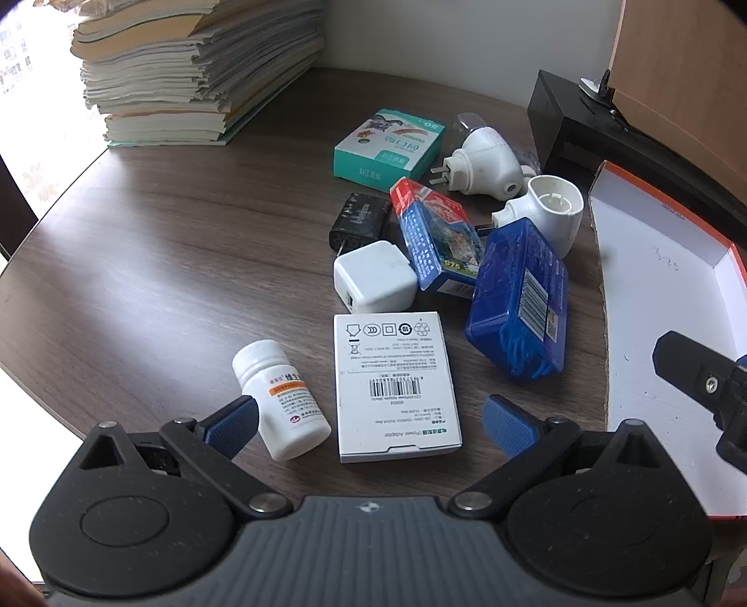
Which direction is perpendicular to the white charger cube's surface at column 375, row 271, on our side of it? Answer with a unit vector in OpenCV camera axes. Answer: (0.07, -0.53, -0.85)
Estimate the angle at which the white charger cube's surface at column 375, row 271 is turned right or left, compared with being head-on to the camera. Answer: Right by 5 degrees
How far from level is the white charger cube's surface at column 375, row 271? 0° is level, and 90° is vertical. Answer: 2 degrees
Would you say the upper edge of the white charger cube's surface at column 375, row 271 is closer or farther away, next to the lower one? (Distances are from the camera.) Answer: Farther away
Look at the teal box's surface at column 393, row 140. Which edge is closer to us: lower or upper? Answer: Lower
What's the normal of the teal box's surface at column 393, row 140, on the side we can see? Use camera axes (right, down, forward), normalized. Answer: (0.07, -0.54, -0.84)
